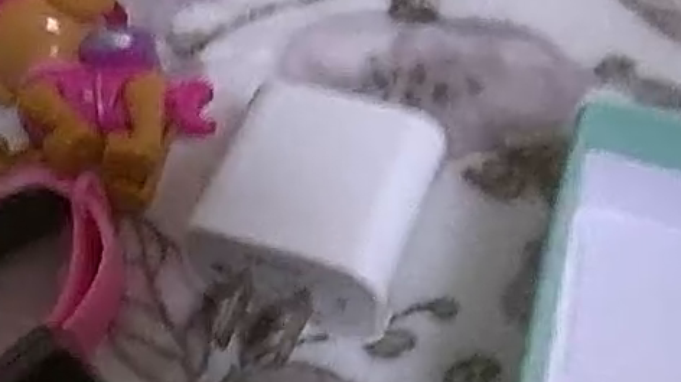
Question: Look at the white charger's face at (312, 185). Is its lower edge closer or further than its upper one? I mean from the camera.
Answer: Closer

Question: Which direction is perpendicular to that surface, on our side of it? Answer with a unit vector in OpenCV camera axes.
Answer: (-0.03, -0.61, -0.79)

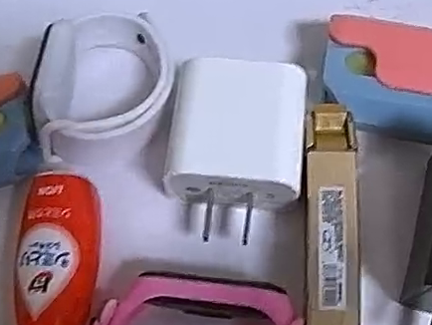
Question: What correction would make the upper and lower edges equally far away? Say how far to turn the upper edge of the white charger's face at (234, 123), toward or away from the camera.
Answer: Turn it 26 degrees toward the camera

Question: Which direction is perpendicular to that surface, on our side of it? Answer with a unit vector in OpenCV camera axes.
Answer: (-0.04, -0.39, -0.92)

